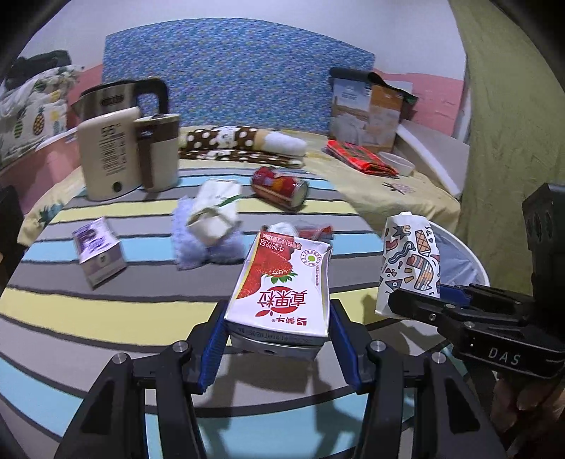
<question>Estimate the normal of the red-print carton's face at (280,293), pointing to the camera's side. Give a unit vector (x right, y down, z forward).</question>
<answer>[0.11, -0.81, -0.58]</answer>
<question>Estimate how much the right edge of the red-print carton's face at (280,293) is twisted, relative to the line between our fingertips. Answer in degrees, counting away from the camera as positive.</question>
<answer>5</answer>
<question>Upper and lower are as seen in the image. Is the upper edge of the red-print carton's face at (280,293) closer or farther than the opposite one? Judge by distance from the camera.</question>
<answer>farther</answer>
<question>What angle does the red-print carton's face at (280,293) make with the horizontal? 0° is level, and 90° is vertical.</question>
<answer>3°</answer>
